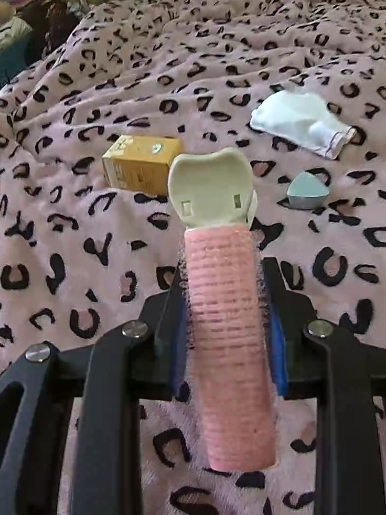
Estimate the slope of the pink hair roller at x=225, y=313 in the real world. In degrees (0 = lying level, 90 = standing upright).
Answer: 22°
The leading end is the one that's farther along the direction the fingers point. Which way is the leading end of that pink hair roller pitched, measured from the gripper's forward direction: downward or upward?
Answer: up
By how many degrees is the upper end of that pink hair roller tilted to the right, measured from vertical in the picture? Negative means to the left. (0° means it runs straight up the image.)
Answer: -6
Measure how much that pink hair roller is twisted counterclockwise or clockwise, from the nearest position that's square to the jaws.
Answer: CCW by 7°
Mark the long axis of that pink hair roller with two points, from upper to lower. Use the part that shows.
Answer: x=209, y=150 and x=243, y=472
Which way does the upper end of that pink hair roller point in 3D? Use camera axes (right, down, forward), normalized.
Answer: [-0.08, -0.99, 0.13]
